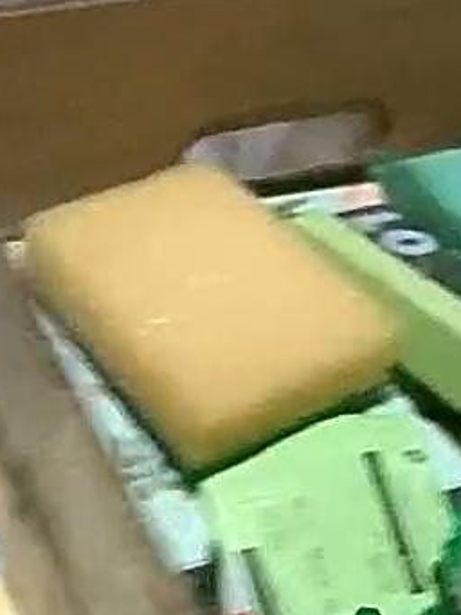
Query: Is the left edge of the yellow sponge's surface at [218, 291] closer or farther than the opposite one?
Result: Closer
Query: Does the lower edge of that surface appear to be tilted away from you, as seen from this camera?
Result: No
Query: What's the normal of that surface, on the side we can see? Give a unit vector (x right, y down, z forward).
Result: (0.12, -0.71, -0.70)
